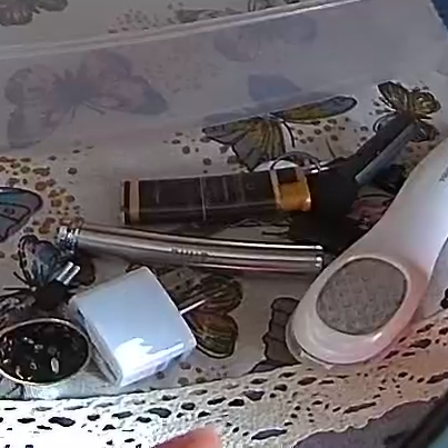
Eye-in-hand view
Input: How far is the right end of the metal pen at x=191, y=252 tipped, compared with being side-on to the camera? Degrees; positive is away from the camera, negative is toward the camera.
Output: 3
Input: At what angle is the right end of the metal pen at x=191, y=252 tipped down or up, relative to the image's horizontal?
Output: down by 6°
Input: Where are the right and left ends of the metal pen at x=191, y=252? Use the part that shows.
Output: x=324, y=259 and x=58, y=232
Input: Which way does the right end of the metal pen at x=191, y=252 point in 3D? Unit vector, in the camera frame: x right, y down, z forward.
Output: x=0.99, y=0.11, z=0.08
